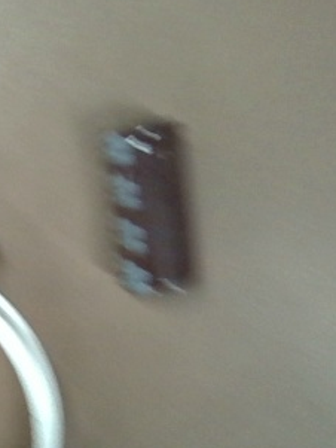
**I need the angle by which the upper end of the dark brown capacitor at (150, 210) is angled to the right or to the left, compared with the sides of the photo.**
to the left by 3 degrees

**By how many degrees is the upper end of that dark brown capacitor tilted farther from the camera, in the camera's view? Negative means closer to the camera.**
-1

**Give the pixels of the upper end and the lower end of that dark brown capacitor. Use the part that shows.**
(145, 123) and (155, 294)

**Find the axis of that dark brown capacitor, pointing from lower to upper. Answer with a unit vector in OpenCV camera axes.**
[-0.06, -1.00, -0.04]

